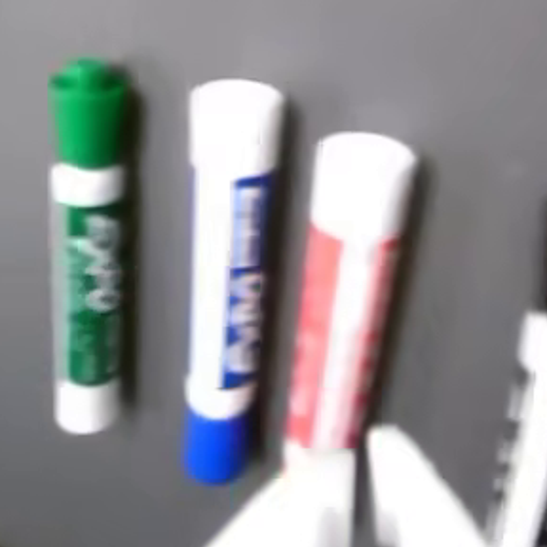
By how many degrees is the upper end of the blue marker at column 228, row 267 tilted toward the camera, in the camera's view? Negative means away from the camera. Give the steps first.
Ends: upper column 239, row 80; lower column 215, row 483
Axis, lower to upper (right, down, forward): (0.07, -0.82, -0.57)
Result: 37
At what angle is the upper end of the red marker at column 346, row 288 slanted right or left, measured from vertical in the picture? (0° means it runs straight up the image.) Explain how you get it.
Ends: upper column 370, row 133; lower column 319, row 463
Result: Right by 9°
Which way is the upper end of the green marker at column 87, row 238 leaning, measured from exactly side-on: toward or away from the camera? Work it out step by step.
Ends: upper column 85, row 60; lower column 88, row 433
Axis, lower to upper (right, down, forward): (0.08, -0.83, -0.55)
Result: Toward
